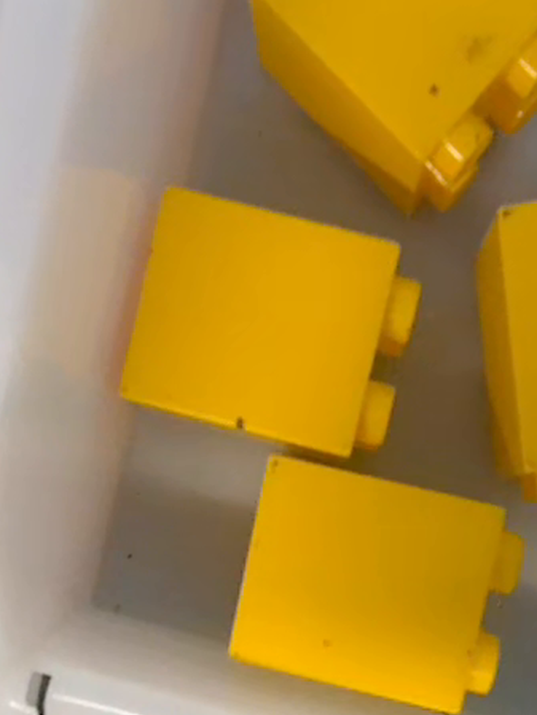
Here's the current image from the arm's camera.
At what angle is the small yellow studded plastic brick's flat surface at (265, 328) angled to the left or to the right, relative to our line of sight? 4 degrees left
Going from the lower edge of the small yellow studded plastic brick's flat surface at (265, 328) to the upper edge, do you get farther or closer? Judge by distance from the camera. farther
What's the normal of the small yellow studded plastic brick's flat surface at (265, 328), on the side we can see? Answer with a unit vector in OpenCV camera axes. [-0.06, -0.15, -0.99]
